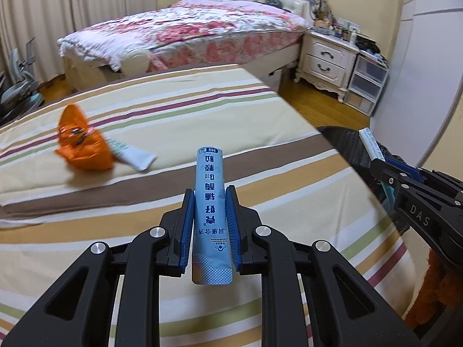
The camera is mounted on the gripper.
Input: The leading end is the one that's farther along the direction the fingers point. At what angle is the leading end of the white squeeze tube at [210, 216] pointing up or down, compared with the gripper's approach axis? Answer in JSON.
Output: {"direction": "up", "degrees": 40}
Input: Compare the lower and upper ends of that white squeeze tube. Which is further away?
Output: the upper end
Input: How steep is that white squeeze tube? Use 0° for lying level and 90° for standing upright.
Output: 11°
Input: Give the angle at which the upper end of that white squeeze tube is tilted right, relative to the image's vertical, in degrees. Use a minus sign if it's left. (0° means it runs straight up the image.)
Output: 0
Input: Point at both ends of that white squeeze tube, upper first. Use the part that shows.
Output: [210, 147] and [209, 284]
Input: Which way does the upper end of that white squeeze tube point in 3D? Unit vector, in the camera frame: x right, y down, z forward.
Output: x=-0.05, y=-0.89, z=0.44
